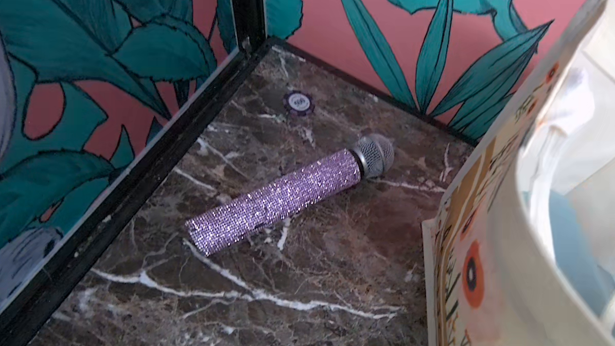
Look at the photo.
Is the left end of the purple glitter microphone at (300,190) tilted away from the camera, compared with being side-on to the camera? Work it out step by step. Ends: left (191,241); right (393,146)
Axis, right to left (right, down, forward): [-0.87, 0.41, -0.29]
Result: No.
